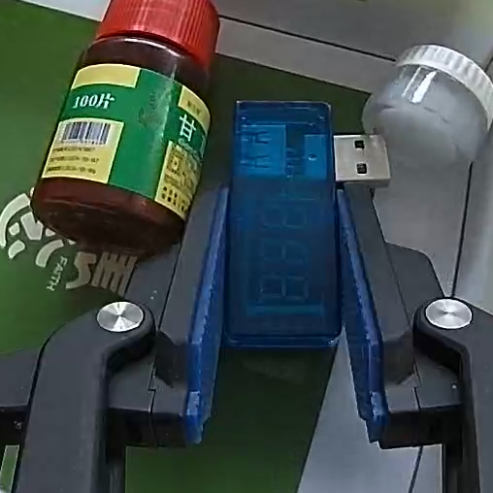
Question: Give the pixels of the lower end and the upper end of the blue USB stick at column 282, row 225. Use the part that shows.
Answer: column 279, row 348 and column 285, row 102

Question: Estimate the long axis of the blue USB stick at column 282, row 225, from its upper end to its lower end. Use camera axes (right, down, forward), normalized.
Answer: [-0.05, 0.96, -0.28]

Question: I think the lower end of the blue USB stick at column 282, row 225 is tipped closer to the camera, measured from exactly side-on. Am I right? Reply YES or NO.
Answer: YES

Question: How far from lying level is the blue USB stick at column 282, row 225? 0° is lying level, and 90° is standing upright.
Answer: 2°.

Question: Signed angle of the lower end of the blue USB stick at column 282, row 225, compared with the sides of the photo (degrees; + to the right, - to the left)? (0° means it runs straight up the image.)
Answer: -1

